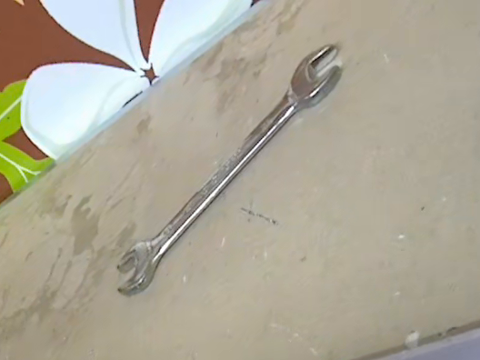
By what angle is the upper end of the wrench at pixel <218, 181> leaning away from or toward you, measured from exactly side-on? 5° toward
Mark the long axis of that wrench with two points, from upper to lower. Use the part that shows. <339, 52> and <118, 289>
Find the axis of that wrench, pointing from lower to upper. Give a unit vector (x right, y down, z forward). x=0.75, y=-0.65, z=-0.06
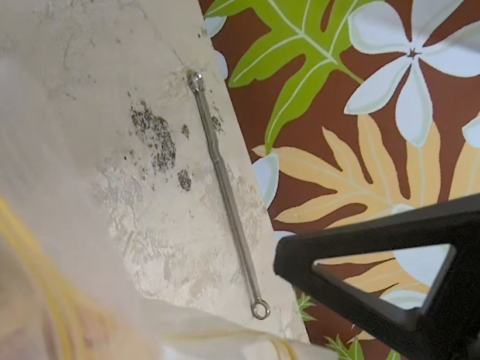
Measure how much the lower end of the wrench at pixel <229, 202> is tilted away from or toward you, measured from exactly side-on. 5° toward
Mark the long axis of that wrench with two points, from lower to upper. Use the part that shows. <262, 319> and <191, 69>
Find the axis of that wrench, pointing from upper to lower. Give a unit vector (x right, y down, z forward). x=0.31, y=0.94, z=-0.13
